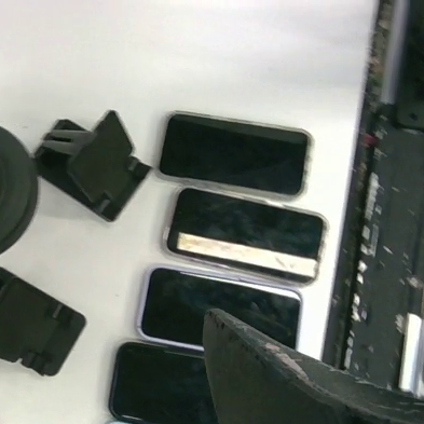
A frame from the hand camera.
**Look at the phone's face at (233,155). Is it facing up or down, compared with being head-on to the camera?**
Up

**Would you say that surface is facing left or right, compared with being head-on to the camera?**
Right

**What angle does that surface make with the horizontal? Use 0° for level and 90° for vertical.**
1 deg

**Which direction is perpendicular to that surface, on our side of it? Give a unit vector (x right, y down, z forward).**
[0.14, -0.27, -0.95]

